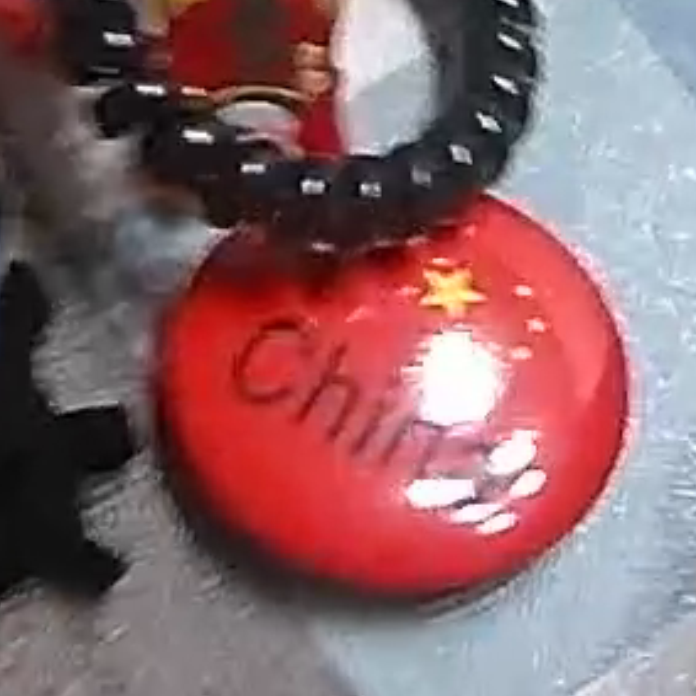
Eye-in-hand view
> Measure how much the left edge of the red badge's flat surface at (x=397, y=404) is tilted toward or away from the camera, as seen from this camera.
7° toward
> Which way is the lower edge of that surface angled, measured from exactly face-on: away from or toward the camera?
toward
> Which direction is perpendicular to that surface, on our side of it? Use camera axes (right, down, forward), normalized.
(0.09, -0.38, -0.92)
